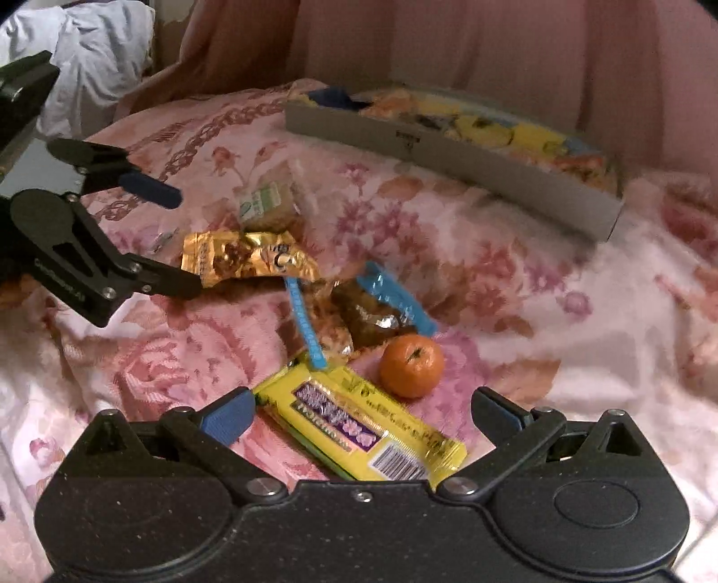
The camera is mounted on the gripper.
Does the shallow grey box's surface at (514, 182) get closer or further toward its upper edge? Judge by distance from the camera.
closer
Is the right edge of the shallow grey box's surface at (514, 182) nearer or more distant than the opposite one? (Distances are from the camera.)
nearer
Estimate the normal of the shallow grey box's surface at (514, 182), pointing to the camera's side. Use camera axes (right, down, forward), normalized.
(-0.61, 0.55, -0.57)
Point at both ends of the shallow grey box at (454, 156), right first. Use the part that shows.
(614, 228) and (283, 115)
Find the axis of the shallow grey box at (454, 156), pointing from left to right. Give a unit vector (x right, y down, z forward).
(0.79, 0.44, -0.42)
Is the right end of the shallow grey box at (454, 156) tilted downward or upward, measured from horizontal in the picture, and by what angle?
19 degrees down
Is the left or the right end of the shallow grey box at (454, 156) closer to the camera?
right
